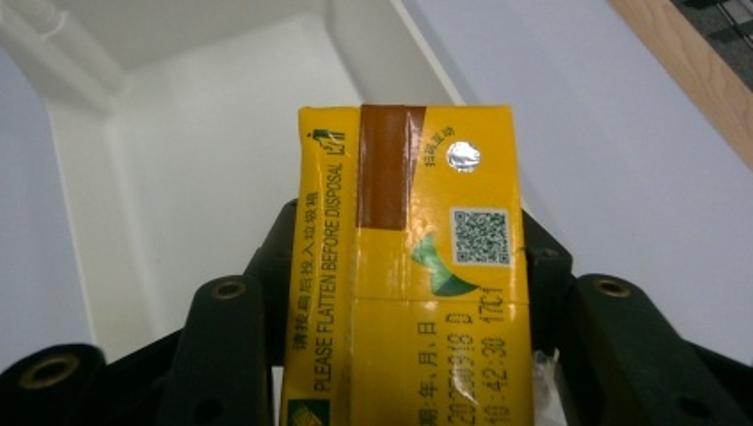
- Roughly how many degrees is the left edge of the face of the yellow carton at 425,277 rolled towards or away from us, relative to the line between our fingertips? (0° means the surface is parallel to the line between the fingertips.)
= 1° away.
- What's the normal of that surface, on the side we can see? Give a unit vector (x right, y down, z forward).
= x=-0.01, y=-0.26, z=-0.97
